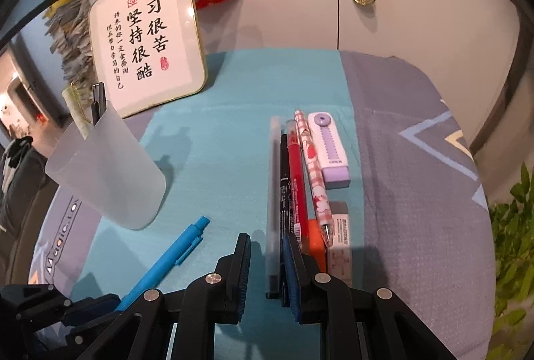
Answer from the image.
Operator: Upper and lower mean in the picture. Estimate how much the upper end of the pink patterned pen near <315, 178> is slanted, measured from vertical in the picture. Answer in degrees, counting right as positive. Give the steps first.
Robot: Ends: upper <297, 110>; lower <329, 247>
Result: -13
